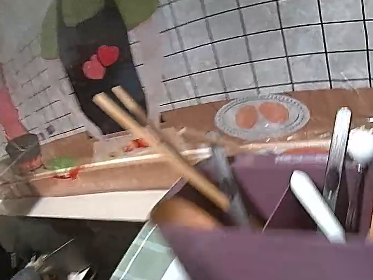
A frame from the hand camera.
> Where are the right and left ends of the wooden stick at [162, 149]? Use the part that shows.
[231, 204] and [97, 93]
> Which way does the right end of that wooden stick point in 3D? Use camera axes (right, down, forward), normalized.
[0.77, 0.63, -0.01]
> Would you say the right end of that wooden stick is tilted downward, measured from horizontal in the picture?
yep
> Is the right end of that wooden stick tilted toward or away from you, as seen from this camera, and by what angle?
3° toward me
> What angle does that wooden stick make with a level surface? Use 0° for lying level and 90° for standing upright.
56°
